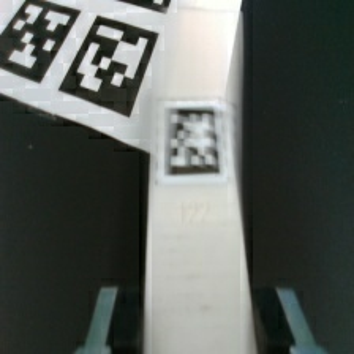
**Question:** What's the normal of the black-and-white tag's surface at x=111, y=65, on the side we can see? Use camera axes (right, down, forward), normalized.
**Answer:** x=-0.03, y=-0.63, z=-0.78

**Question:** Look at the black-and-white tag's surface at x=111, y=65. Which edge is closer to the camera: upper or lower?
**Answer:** the lower edge

